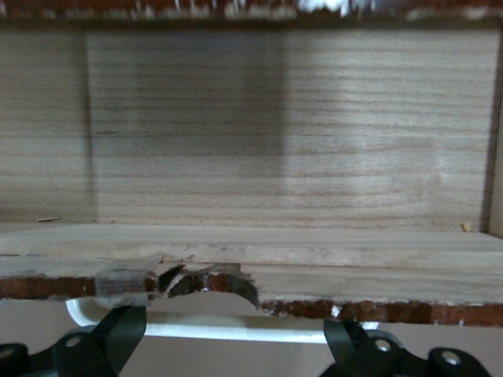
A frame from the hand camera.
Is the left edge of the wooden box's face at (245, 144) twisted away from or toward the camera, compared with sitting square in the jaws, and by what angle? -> away from the camera by 2°
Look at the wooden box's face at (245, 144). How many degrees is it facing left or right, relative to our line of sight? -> left by 4°
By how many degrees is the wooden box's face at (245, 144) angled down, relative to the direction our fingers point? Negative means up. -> 4
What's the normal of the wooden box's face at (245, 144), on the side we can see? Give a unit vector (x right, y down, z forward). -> x=-0.05, y=0.14, z=-0.99
